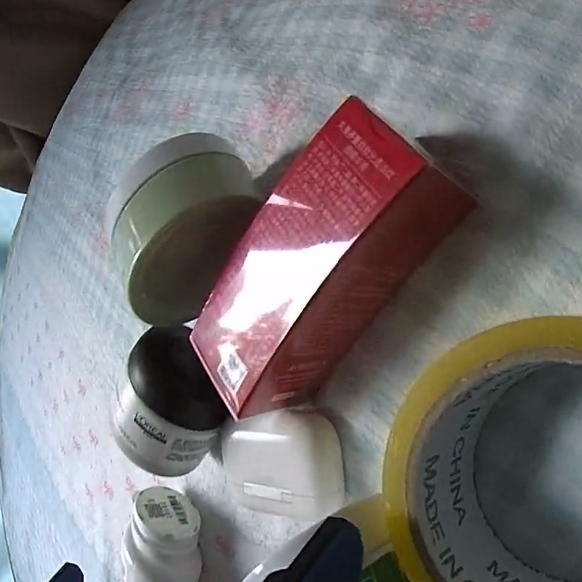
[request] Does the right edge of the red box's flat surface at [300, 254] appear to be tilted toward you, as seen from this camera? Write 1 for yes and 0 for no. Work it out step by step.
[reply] Normal (right, down, forward): [-0.65, -0.08, -0.76]
Result: 1
